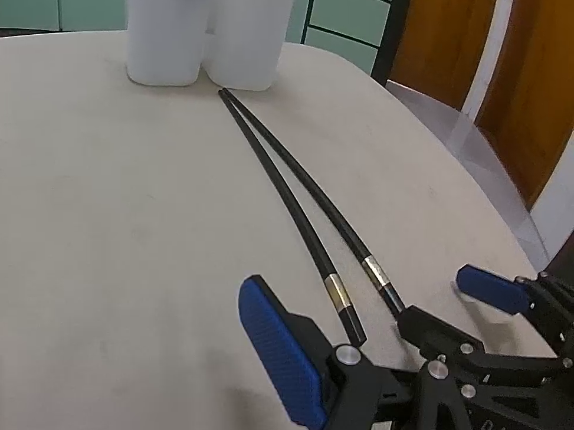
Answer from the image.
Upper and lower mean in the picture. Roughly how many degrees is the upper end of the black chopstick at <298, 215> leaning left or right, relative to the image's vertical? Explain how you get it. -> Ends: upper <219, 91>; lower <360, 346>
Result: Left by 29°.
